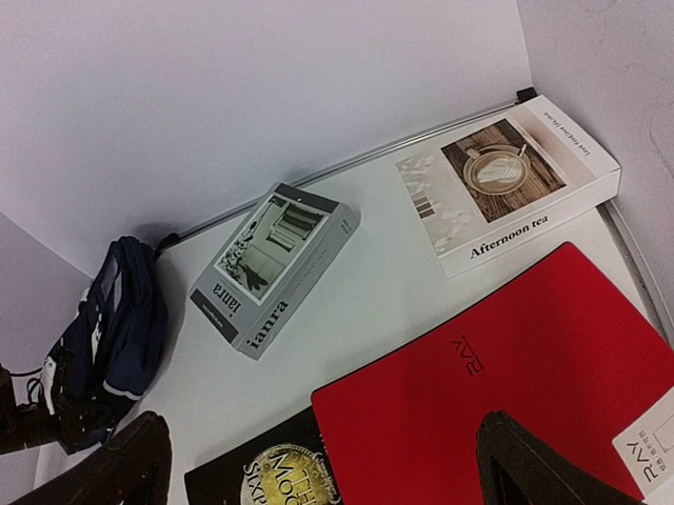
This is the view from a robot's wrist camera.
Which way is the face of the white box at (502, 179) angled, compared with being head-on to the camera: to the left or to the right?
left
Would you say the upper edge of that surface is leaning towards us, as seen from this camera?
no
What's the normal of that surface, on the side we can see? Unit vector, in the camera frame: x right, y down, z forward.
[-0.47, -0.52, -0.71]
